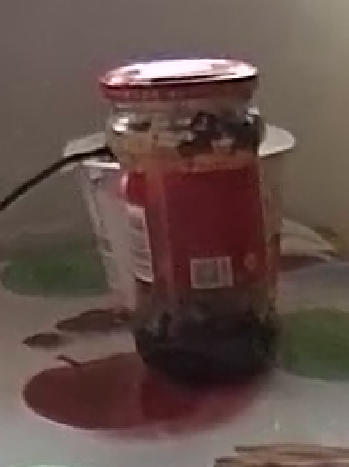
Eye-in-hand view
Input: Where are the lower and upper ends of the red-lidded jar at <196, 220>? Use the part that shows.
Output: <215, 384> and <173, 58>
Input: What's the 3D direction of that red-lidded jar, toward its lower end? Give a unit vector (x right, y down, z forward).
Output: (0.11, 0.95, 0.28)
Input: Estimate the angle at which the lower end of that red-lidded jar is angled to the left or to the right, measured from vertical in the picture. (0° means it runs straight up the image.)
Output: 7 degrees to the right.
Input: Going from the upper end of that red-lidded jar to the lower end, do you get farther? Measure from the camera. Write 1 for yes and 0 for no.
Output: 1
